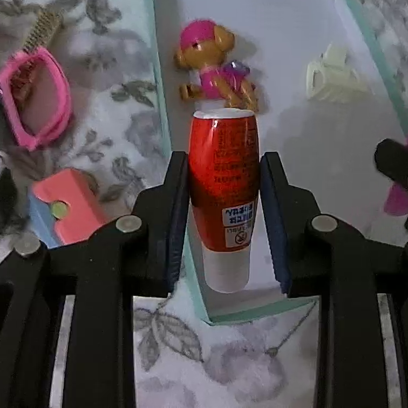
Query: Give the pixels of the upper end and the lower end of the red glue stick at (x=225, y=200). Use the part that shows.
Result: (x=225, y=108) and (x=225, y=292)
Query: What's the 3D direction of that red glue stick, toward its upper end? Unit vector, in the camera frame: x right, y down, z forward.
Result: [-0.02, -0.88, -0.47]
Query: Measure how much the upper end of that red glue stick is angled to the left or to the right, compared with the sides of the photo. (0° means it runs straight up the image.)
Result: 0°
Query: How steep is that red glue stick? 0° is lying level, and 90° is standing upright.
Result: 36°
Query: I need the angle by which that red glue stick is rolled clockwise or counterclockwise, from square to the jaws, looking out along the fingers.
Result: counterclockwise by 1°
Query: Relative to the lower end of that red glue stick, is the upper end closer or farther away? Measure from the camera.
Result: closer
